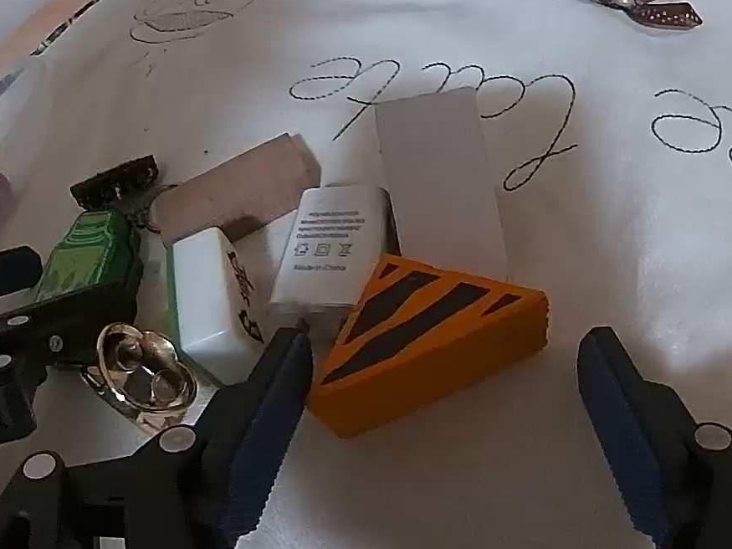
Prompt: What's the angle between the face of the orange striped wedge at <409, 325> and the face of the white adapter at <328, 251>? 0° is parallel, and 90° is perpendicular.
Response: 6 degrees

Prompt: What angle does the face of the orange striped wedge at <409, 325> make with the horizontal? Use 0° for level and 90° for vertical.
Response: 4 degrees

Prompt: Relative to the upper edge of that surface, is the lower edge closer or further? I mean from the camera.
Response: Closer

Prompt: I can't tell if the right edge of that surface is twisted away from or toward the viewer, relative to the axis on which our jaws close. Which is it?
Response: Toward the viewer

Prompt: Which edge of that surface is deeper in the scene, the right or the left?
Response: The left edge

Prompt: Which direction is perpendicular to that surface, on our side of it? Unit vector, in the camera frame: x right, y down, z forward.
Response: x=-0.33, y=-0.54, z=-0.77

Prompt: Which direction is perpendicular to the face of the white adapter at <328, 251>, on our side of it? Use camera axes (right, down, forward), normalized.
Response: x=-0.23, y=-0.54, z=-0.81

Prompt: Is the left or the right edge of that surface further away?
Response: The left edge

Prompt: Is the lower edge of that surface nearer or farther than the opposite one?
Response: Nearer

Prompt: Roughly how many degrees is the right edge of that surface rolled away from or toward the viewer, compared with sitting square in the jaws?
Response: Toward the viewer by 6 degrees

